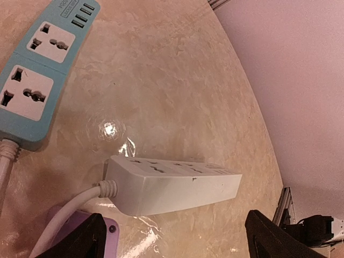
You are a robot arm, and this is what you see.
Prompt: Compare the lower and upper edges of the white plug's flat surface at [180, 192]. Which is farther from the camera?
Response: Lower.

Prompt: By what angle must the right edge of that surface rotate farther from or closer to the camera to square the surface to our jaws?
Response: Turn it closer to the camera by 45 degrees.

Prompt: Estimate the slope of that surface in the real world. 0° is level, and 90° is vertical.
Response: 22 degrees.

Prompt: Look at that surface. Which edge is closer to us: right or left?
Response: Left.

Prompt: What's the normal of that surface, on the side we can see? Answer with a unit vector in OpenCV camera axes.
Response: [0.70, 0.12, -0.70]

